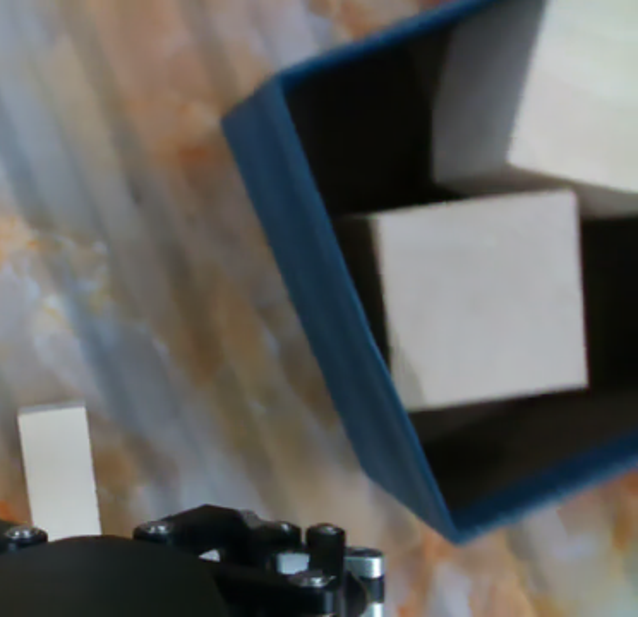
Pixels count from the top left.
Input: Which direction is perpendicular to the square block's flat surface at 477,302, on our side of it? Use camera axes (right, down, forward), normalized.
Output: (0.30, 0.08, -0.95)
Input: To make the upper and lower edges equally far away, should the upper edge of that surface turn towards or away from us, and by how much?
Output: Turn it away from us by 5 deg
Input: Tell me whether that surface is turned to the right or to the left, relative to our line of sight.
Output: Right
